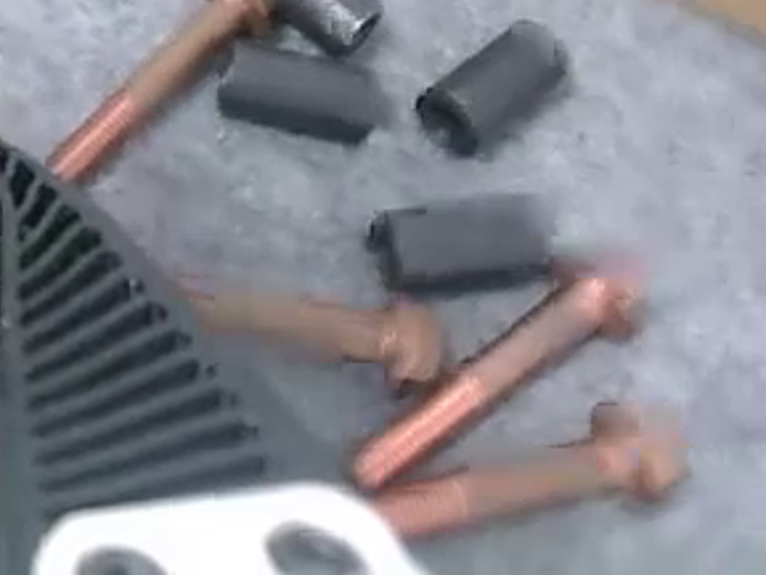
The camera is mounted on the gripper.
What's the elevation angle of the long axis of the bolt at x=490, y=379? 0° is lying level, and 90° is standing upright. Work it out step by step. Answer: Ends: left x=355, y=481; right x=629, y=273
Axis, right to left (right, down, forward): (-0.74, 0.55, -0.40)
Up: (0.31, -0.36, -0.88)
Result: 4°
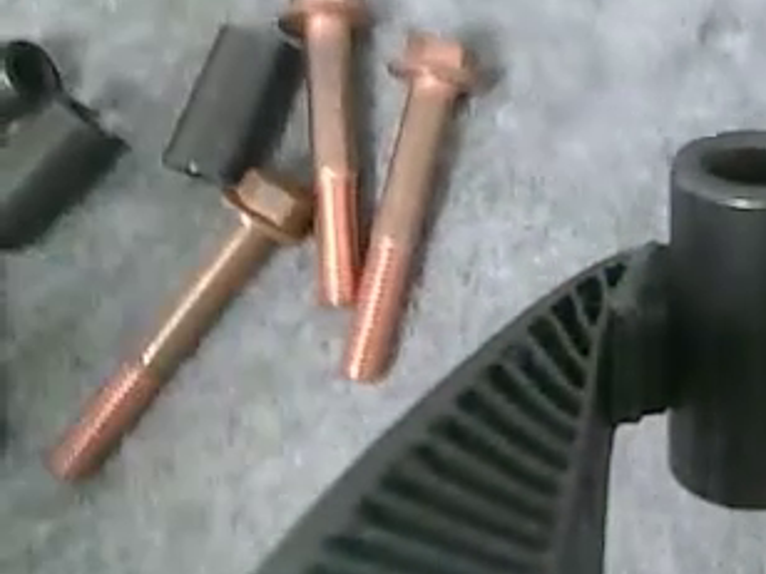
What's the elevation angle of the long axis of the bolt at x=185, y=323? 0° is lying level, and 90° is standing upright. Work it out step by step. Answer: Ends: upper x=296, y=183; lower x=63, y=481
Axis, lower to upper (right, down, forward): (0.57, -0.80, -0.19)
Up: (-0.47, -0.21, -0.86)
Result: 4°
